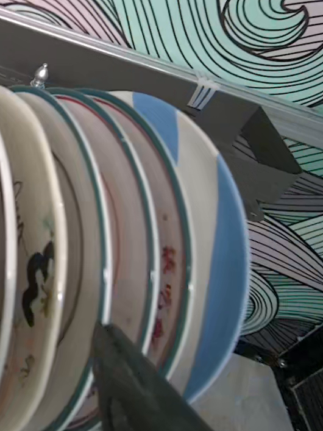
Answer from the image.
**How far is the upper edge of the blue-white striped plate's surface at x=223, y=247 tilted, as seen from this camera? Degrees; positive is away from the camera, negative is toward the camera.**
5

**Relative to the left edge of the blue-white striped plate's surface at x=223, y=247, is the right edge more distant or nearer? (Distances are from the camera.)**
Nearer.

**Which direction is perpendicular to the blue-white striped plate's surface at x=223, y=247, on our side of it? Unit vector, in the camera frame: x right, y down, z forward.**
x=-0.43, y=-0.12, z=-0.89

